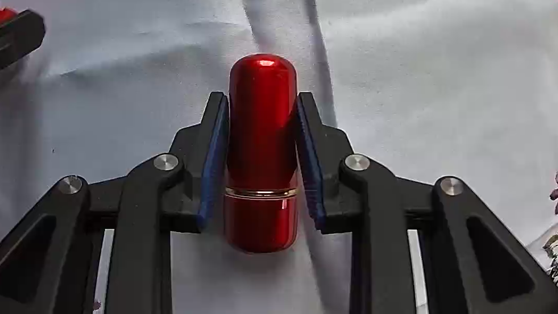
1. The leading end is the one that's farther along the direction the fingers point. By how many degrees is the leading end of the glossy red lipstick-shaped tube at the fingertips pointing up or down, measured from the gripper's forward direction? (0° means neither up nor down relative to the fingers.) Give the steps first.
Ends: upper (259, 53); lower (260, 253)
Axis, lower to upper (right, down, forward): x=-0.01, y=-0.99, z=-0.12
Fingers: x=-0.05, y=-0.64, z=0.76
Result: 57° up
